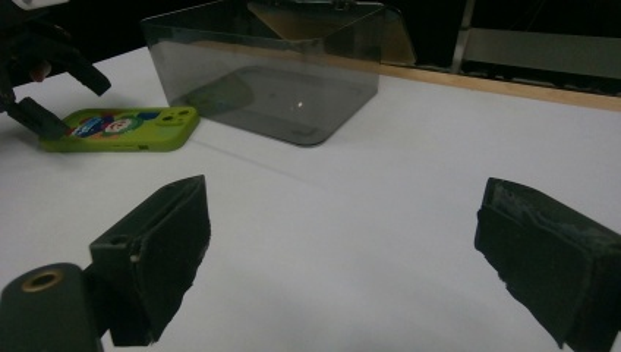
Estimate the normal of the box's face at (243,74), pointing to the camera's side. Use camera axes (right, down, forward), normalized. [-0.53, 0.53, -0.66]
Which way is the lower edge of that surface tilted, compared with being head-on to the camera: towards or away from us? away
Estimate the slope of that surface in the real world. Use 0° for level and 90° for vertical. 89°
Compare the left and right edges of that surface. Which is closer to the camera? right
